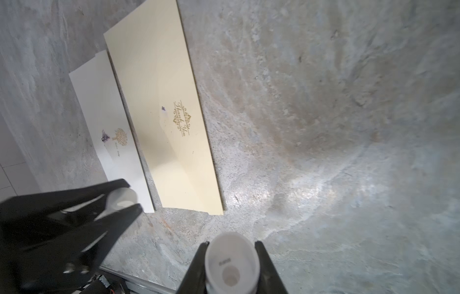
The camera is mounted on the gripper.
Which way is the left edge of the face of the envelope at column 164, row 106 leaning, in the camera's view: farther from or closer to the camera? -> farther
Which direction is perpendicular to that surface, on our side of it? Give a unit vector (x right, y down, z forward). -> [-0.44, 0.24, -0.87]
